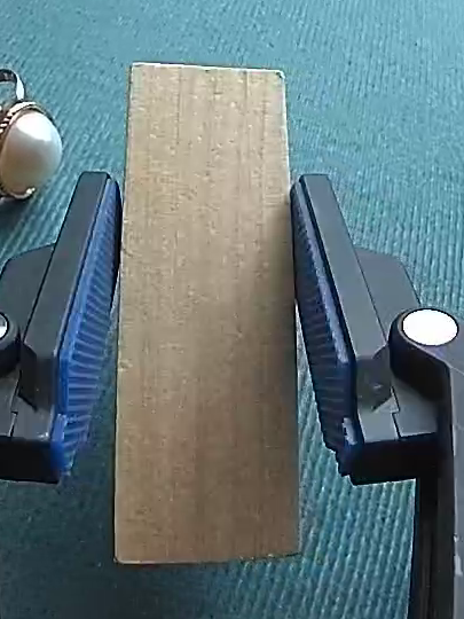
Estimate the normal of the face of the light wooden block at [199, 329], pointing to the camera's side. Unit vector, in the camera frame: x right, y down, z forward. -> [0.17, -0.23, -0.96]
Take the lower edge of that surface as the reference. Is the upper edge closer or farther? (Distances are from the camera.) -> Farther.
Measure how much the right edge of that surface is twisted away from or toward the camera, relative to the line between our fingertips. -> 6° away from the camera.
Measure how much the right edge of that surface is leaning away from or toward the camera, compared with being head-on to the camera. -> 8° away from the camera.
